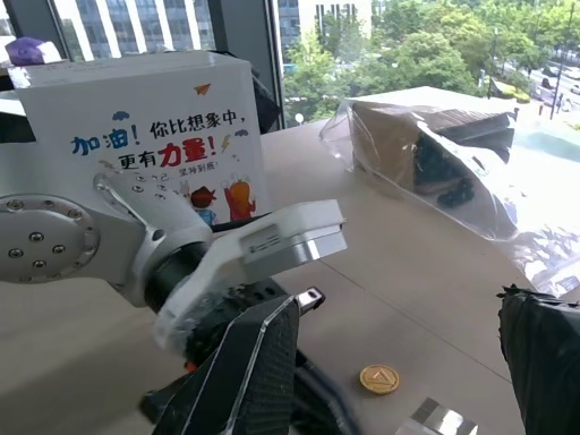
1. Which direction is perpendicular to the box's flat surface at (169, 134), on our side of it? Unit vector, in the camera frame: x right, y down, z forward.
(0.46, 0.22, -0.86)
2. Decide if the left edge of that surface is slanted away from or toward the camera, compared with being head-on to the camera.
toward
